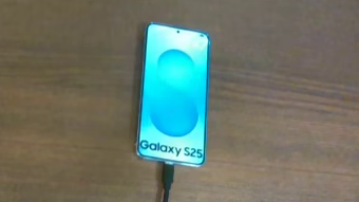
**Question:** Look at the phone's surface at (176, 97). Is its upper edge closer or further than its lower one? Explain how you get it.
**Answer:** Normal (right, down, forward): (0.48, -0.34, -0.81)
Result: further

